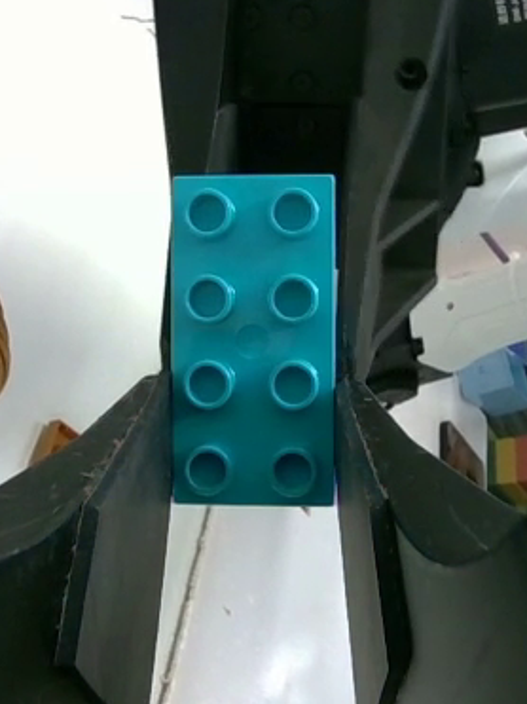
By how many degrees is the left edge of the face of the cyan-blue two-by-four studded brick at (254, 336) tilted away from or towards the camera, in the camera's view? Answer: Away by 5°
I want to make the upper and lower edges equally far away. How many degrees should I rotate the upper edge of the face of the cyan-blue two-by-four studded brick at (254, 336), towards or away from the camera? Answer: 0°
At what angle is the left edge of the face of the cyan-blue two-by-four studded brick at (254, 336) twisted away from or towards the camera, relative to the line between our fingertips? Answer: Away by 3°
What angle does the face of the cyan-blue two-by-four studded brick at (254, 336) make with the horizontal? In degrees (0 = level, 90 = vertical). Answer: 65°
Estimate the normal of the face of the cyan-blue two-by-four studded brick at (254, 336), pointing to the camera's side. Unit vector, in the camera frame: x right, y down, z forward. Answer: (-0.08, 0.02, -1.00)
